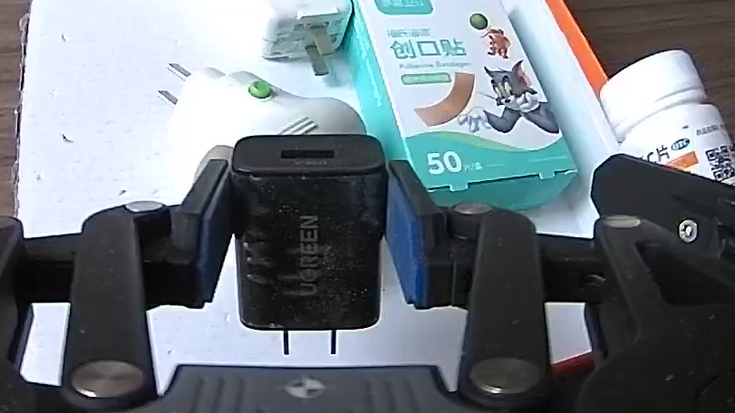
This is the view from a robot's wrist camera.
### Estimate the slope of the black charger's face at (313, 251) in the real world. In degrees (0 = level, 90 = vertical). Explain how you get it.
Normal (right, down, forward): [0.13, 0.43, -0.89]
Up: [0.26, -0.46, -0.85]
Result: 53 degrees

